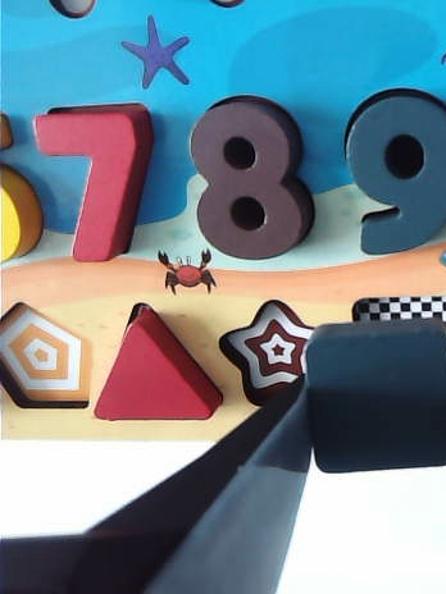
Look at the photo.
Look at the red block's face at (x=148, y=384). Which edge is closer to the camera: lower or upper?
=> the upper edge
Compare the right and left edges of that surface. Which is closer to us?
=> the right edge
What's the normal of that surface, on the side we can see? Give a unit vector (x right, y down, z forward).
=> x=-0.34, y=0.34, z=-0.88
